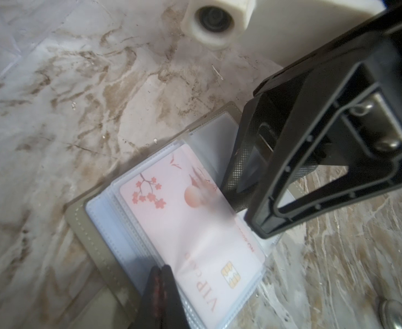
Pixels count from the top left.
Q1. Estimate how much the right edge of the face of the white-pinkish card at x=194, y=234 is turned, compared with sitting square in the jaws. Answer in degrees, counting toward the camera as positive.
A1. -18

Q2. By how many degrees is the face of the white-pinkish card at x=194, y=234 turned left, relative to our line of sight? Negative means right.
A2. -27

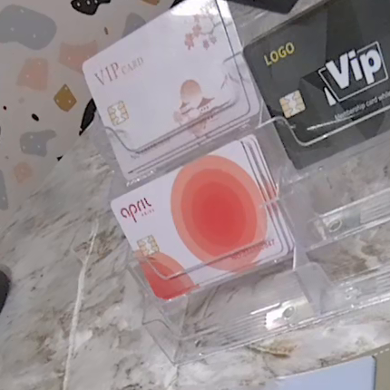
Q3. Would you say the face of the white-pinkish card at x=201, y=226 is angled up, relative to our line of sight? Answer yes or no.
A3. No.

